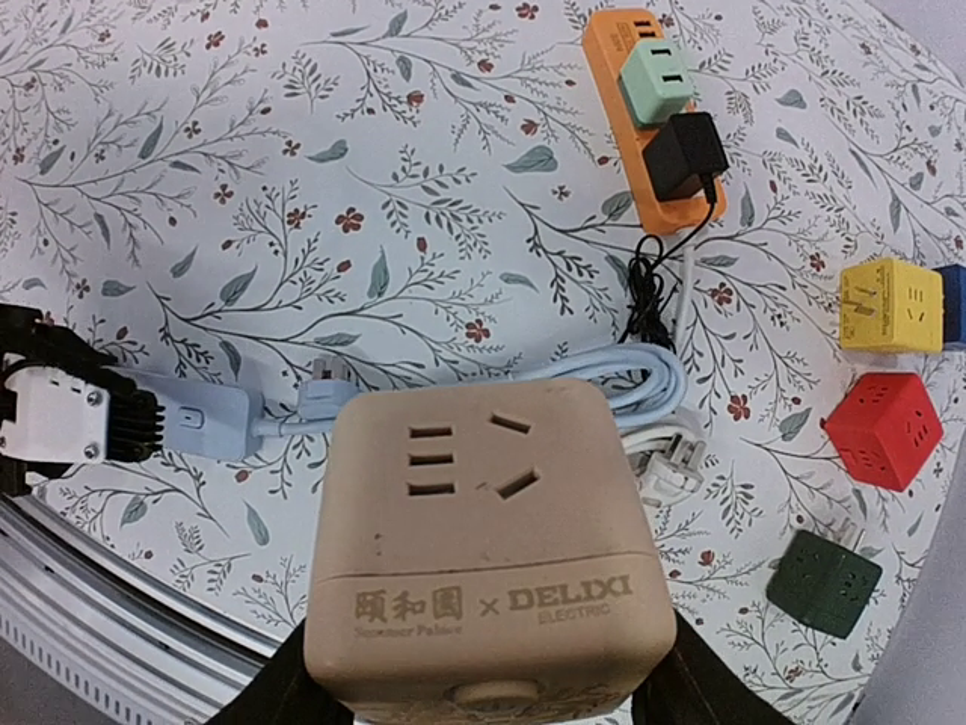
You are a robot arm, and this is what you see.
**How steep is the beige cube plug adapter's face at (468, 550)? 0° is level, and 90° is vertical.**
49 degrees.

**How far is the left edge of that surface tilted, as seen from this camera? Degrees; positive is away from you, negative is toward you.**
5

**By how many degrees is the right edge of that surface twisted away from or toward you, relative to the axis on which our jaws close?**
1 degree toward.

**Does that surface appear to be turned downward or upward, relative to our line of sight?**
Up.

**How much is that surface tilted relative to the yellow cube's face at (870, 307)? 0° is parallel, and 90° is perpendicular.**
82 degrees.

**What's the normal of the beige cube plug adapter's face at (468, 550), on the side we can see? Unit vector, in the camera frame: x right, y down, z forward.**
x=-0.05, y=-0.76, z=-0.64

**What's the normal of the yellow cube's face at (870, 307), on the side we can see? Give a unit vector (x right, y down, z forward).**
x=-1.00, y=-0.09, z=-0.04

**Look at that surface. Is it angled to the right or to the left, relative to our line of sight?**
Left.

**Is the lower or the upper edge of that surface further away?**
Upper.

